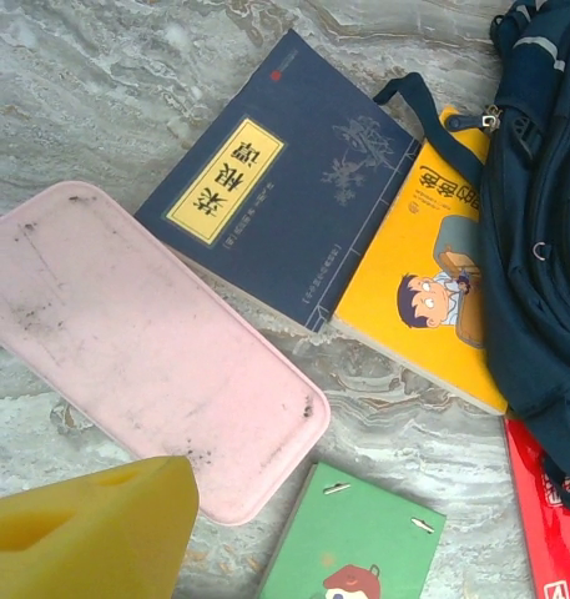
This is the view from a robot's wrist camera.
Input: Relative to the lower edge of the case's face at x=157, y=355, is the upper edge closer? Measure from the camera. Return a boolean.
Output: False
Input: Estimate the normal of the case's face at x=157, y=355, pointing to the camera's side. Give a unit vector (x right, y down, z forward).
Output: [0.18, -0.29, -0.94]
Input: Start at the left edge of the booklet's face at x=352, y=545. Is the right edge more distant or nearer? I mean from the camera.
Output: More distant
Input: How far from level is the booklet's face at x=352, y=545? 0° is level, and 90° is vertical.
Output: 4°
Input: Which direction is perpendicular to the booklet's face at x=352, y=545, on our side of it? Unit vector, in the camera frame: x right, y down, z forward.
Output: [0.15, -0.26, -0.95]
